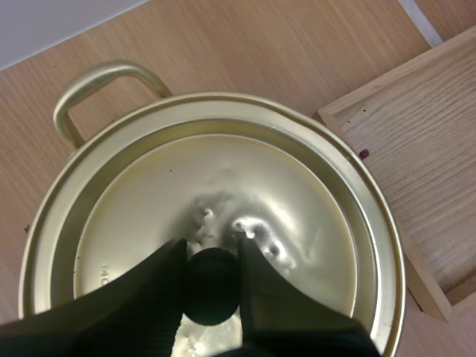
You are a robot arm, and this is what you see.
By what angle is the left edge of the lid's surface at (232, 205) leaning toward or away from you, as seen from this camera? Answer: away by 2 degrees
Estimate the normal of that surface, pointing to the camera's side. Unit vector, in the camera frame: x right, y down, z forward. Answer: x=-0.01, y=-0.08, z=-1.00
